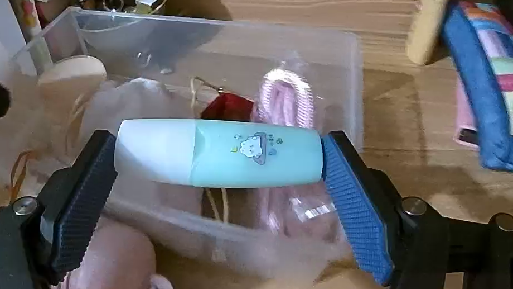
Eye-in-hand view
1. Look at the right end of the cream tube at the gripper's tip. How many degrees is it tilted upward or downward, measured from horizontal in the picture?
Down by 2 degrees.
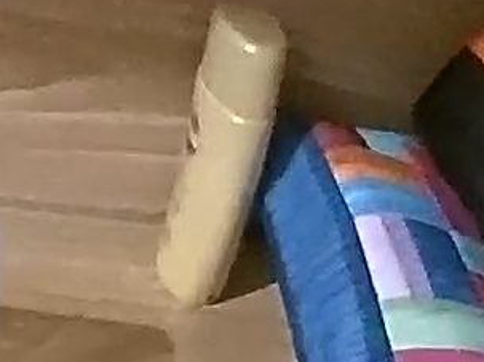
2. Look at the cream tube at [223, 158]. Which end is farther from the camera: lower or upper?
Lower.
